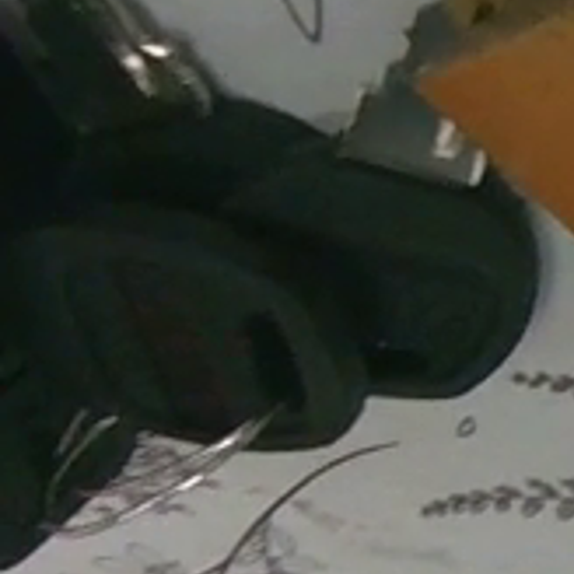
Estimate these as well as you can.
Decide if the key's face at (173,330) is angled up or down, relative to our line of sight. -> down
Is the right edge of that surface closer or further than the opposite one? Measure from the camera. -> closer
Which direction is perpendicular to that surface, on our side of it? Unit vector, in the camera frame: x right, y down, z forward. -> (-0.47, 0.60, -0.65)
